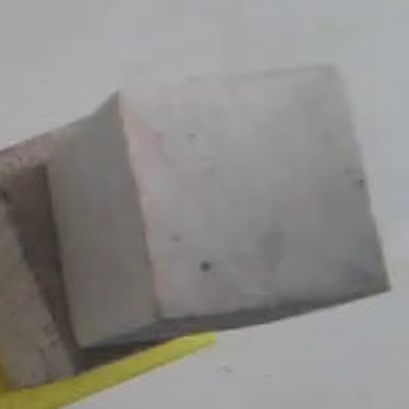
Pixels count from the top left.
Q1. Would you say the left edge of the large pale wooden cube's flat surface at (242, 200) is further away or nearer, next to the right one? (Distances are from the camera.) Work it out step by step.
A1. Normal (right, down, forward): (0.42, -0.26, -0.87)
Result: nearer

